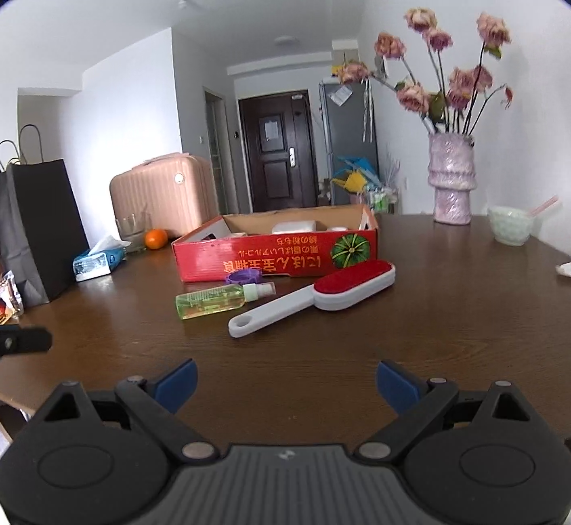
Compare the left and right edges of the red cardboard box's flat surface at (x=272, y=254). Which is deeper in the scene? the left edge
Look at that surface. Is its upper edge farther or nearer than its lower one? nearer
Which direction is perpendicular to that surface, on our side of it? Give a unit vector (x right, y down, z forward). [-0.17, 0.37, -0.91]
